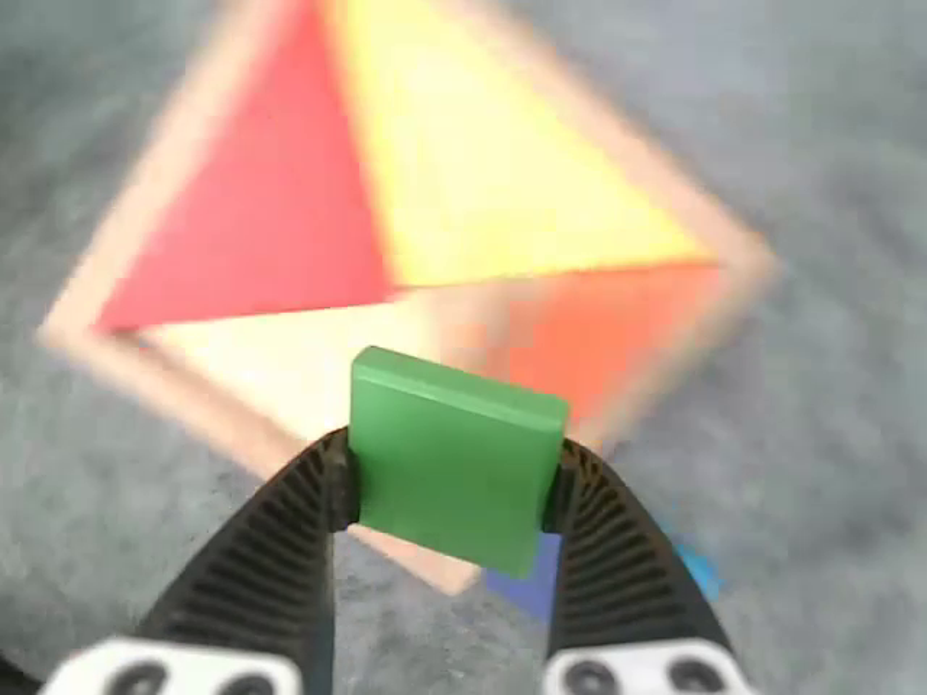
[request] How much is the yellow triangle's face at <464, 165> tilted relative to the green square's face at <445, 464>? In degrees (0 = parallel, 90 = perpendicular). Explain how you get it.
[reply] Normal (right, down, forward): (-0.02, 0.35, -0.94)
Other normal: (-0.24, 0.44, -0.87)
Result: 14°.
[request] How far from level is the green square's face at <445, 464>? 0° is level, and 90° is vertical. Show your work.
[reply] Normal (right, down, forward): (-0.24, 0.44, -0.87)
Up: (0.03, 0.35, -0.93)
Result: 17°.
